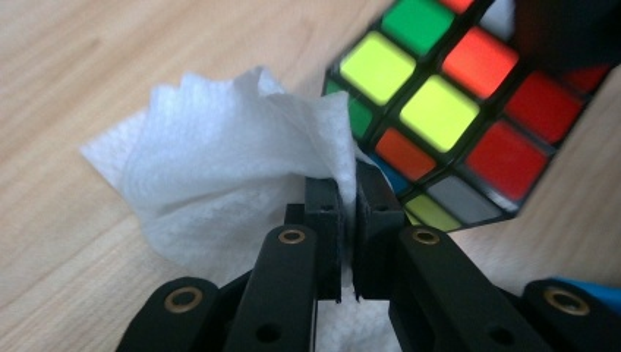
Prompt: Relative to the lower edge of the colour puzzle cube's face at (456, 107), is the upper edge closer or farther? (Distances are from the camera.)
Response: Farther

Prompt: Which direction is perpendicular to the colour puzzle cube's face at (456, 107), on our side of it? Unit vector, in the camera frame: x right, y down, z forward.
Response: x=0.04, y=-0.26, z=-0.96

